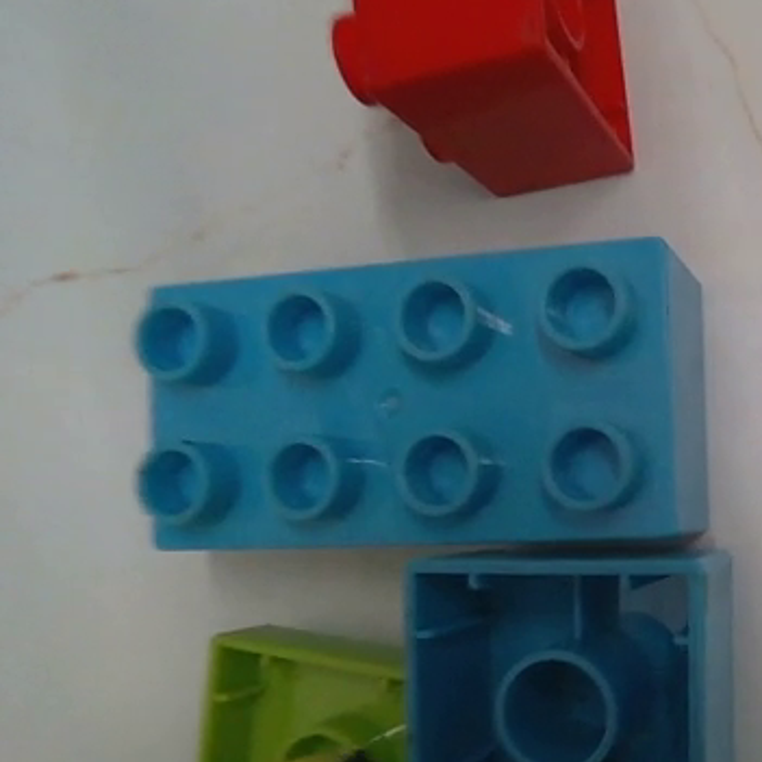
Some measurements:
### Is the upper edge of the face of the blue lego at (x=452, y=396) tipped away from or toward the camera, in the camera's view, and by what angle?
Away from the camera by 4 degrees

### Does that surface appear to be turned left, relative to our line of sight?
Yes

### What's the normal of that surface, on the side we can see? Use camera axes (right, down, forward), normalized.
x=-0.54, y=-0.08, z=-0.84

